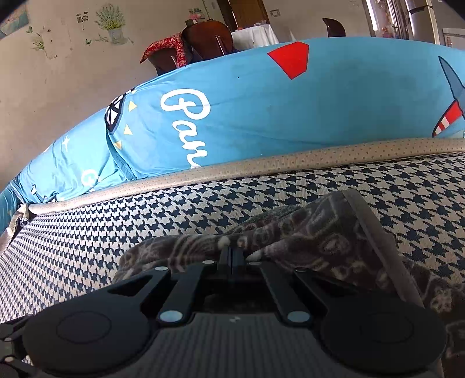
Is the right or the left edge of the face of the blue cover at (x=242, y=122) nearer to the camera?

The right edge.

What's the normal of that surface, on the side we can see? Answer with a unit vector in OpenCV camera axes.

[-0.26, 0.32, -0.91]

